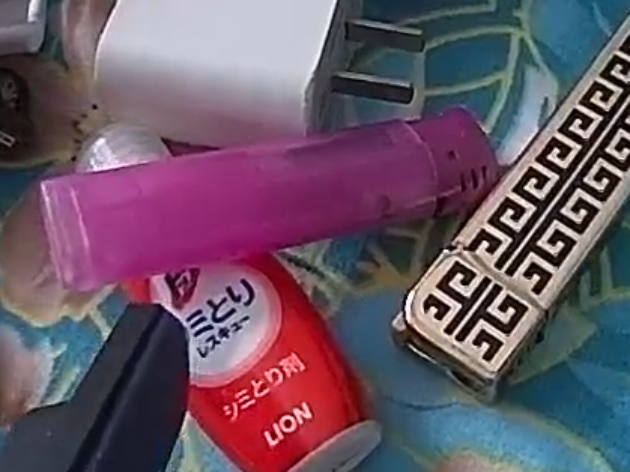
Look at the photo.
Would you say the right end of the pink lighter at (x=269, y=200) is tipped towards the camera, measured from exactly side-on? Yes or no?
No.
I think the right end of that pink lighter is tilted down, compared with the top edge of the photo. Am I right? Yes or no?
No.
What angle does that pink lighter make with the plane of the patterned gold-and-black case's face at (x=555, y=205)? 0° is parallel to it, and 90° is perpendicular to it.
21°.
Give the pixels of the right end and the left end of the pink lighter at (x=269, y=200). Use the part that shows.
(x=494, y=148) and (x=43, y=249)
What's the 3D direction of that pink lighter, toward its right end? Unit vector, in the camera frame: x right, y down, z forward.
x=0.90, y=-0.23, z=0.36
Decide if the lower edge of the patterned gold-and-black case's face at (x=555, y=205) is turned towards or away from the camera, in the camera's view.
Towards.
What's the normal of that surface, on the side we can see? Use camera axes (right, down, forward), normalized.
x=-0.13, y=-0.39, z=-0.91
